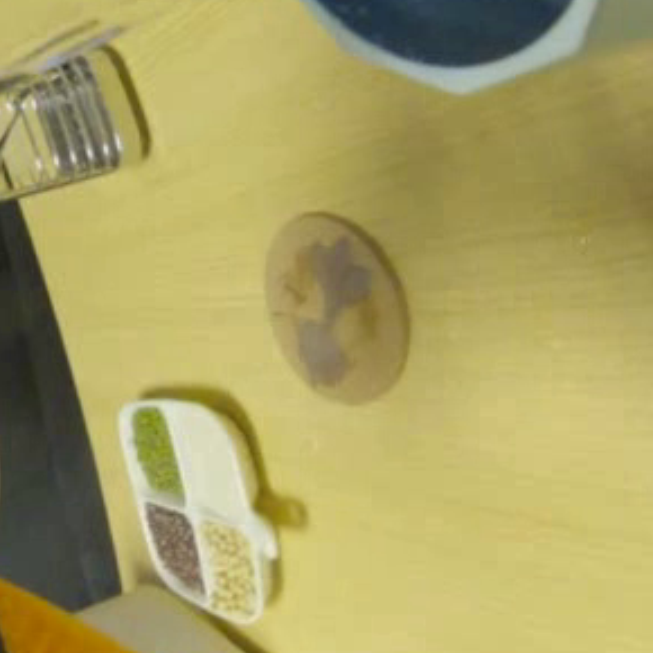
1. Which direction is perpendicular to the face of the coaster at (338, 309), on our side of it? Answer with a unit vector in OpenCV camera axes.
[-0.72, 0.28, -0.64]
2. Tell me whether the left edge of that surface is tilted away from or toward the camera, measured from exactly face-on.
Away from the camera
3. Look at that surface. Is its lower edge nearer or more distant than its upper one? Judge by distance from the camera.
More distant
